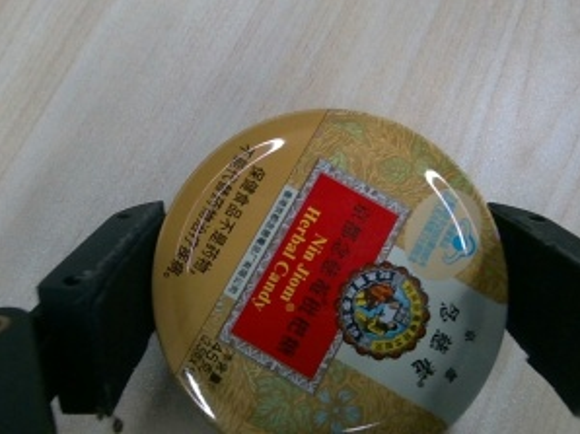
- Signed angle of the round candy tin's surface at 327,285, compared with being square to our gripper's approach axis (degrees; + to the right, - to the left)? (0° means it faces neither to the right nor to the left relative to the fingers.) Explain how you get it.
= Normal (right, down, forward): x=0.02, y=-0.10, z=-0.99
Fingers: x=-0.01, y=-0.34, z=0.94
Result: 1
